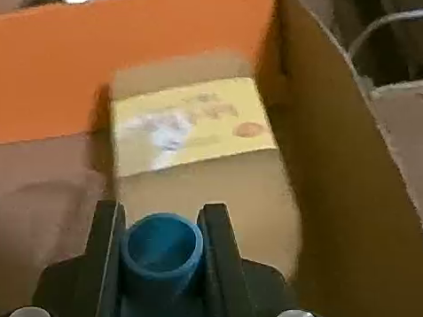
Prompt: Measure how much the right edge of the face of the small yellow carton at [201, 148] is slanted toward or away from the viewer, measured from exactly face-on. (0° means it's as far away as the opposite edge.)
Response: 8° toward.

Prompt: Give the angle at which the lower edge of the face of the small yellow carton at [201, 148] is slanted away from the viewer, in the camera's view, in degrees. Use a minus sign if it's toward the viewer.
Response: -39

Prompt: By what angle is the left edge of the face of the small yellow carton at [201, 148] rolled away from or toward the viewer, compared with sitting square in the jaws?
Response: 9° away.

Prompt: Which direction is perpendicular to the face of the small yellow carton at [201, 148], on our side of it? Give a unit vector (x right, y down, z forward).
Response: [-0.09, -0.61, -0.78]

